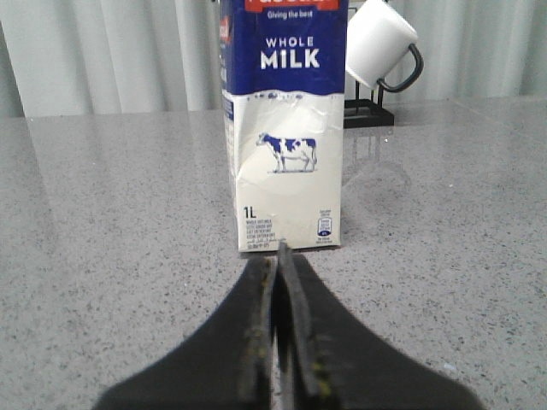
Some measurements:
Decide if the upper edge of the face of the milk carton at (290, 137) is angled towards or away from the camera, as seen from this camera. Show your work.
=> Normal (right, down, forward): (0.08, 0.37, -0.92)
Result: towards
